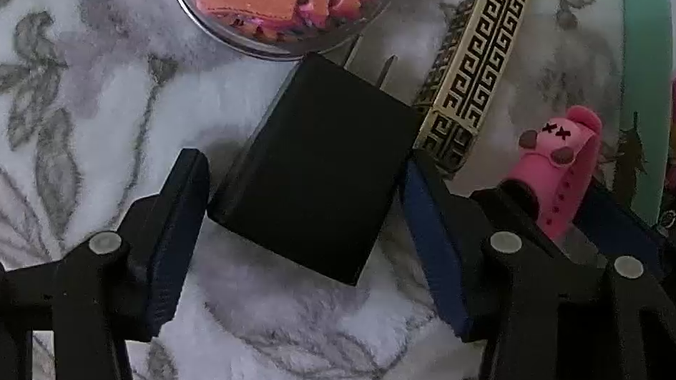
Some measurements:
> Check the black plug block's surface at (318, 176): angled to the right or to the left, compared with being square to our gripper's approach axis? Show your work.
Normal (right, down, forward): x=0.29, y=0.06, z=-0.95
Fingers: x=-0.09, y=-0.56, z=0.82
Result: right
